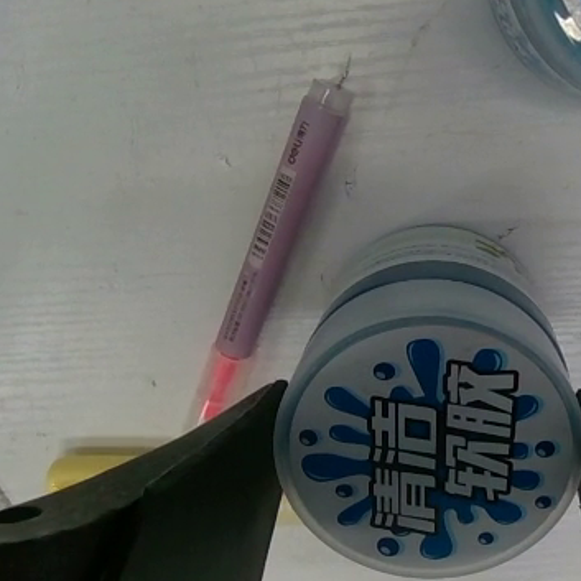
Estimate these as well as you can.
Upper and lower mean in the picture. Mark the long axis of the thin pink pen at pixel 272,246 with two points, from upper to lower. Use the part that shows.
341,67 and 205,424
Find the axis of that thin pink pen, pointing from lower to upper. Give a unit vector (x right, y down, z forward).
[0.34, -0.86, -0.39]
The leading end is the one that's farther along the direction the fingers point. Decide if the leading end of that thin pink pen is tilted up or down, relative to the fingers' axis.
Up
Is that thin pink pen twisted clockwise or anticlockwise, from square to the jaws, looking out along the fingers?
Clockwise
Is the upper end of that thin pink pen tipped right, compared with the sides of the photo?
Yes
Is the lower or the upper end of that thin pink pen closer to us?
Upper
